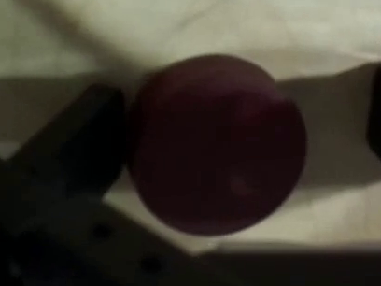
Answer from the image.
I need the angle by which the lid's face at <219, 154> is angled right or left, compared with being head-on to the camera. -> right by 16°
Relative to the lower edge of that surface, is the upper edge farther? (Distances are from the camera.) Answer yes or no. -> no
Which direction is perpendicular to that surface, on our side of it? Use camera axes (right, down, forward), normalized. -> (0.21, 0.38, -0.90)
